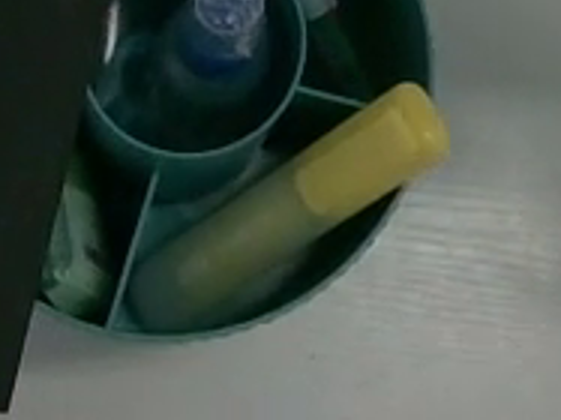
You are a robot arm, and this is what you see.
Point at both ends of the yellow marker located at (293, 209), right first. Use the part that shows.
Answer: (435, 108) and (139, 318)
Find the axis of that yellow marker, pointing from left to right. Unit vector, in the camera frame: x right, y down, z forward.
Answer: [0.72, -0.47, -0.51]
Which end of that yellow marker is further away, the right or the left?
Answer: left
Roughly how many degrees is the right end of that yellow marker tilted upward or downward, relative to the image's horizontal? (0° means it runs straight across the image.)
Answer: up by 35°
